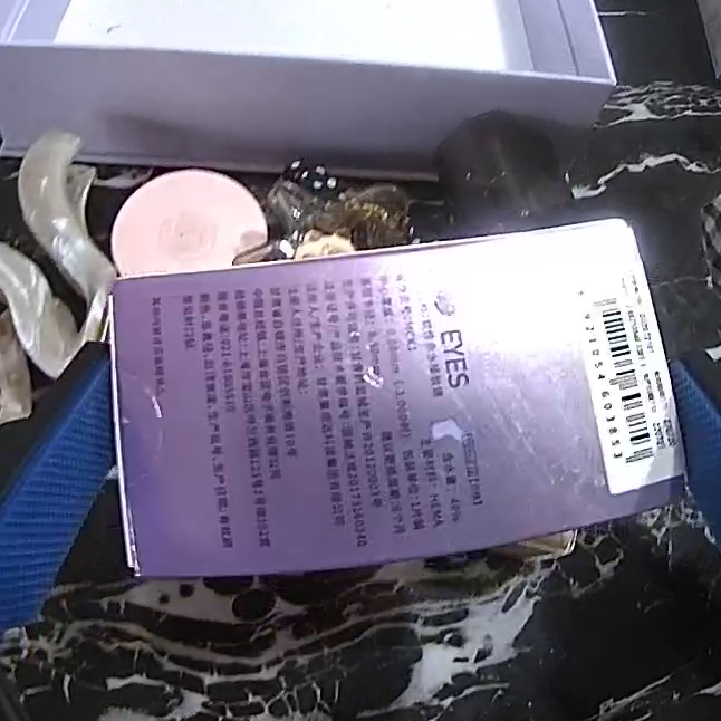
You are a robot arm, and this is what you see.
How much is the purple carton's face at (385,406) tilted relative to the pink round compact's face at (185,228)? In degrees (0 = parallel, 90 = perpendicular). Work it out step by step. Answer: Normal (right, down, forward): [0.00, -0.14, -0.99]
Other normal: [0.09, -0.33, -0.94]
Result: 12°
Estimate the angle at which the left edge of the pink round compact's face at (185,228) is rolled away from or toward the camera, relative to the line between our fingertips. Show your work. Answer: Normal (right, down, forward): [0.09, -0.33, -0.94]
Line between the fingertips: [1.00, 0.01, -0.03]
Result: Toward the camera by 7°
